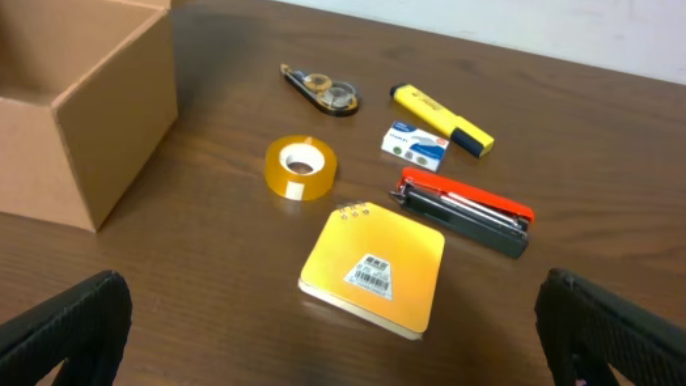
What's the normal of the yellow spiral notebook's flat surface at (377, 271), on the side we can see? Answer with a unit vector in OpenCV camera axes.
[0.16, -0.65, -0.74]
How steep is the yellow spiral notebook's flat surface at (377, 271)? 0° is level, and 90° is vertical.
2 deg
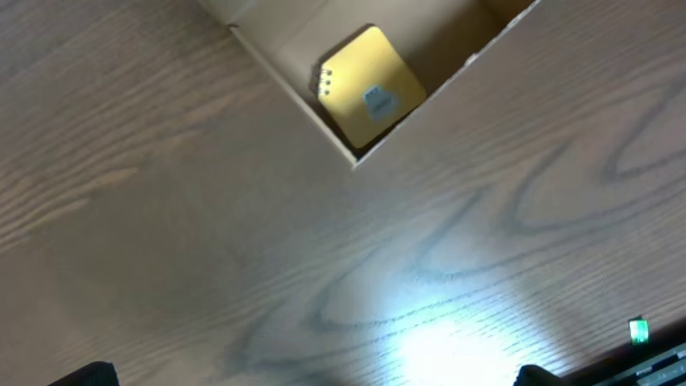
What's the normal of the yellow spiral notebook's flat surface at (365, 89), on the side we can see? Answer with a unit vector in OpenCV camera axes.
[0.07, 0.03, -1.00]
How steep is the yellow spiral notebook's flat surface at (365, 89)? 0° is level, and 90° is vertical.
4 deg
